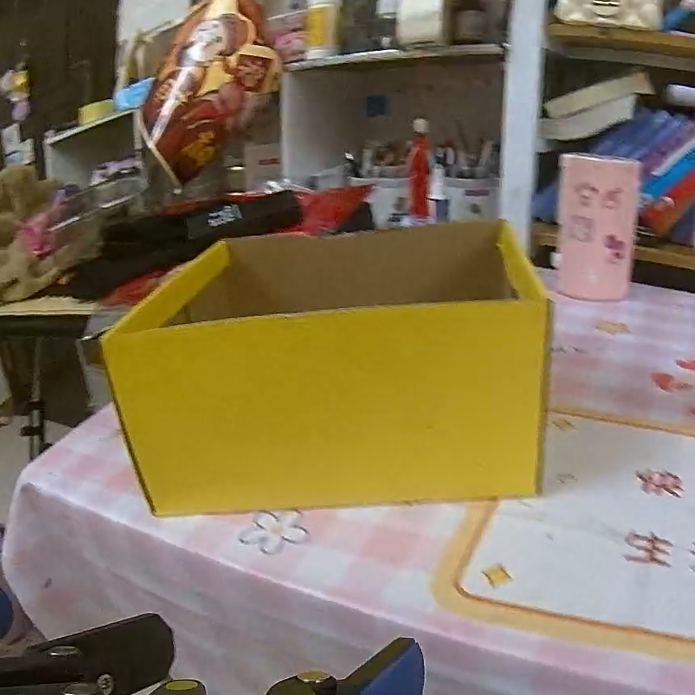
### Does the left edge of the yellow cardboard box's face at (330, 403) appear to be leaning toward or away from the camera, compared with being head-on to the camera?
away

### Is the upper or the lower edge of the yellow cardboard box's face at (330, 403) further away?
lower

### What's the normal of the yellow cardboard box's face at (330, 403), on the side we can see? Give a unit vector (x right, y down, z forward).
(-0.12, 0.40, -0.91)

